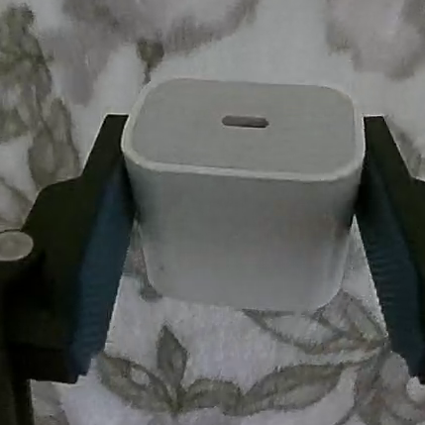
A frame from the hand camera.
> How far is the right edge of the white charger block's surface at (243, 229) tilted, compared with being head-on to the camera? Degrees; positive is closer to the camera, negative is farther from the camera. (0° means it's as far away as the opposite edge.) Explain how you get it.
Normal (right, down, forward): x=-0.10, y=0.76, z=-0.65
Result: 6
